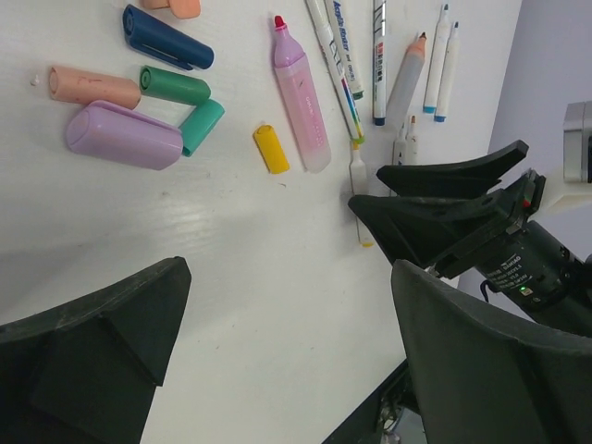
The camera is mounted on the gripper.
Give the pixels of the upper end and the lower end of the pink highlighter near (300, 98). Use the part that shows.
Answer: (276, 16) and (321, 171)
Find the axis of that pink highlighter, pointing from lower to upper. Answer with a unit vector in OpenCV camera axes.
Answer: (-0.28, -0.74, -0.61)
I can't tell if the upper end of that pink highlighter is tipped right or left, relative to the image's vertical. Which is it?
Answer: left
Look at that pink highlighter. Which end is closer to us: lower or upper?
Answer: upper
